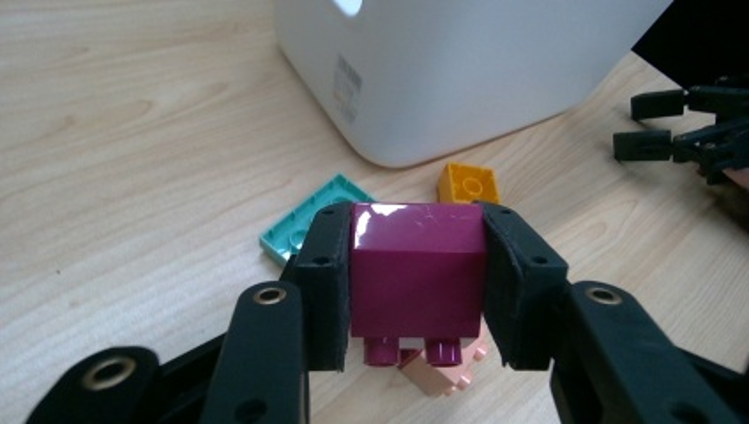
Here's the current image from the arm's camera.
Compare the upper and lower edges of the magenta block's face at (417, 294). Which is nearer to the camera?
The upper edge

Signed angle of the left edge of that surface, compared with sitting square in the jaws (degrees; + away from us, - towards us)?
2

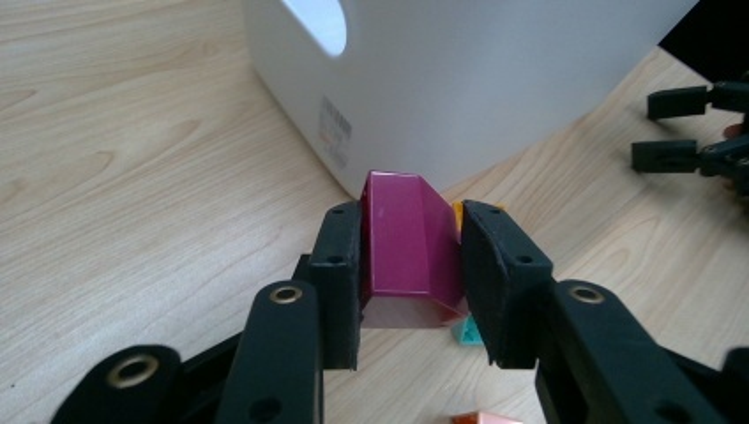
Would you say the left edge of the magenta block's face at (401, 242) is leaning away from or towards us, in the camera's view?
Towards

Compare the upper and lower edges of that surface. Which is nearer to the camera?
The lower edge

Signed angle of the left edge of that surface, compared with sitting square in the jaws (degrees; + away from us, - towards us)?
-7

